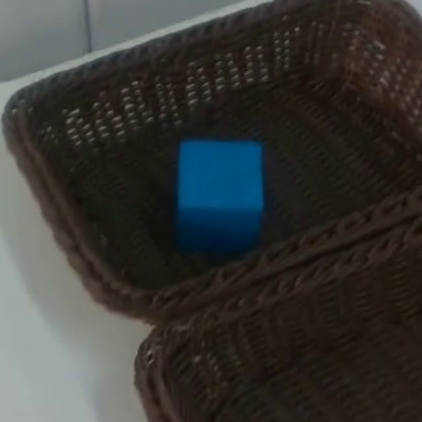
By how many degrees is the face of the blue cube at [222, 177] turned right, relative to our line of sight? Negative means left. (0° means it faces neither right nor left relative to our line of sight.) 6
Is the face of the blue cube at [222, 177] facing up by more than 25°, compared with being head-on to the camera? Yes
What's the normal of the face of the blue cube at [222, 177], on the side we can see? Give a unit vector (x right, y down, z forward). [0.08, -0.56, -0.82]
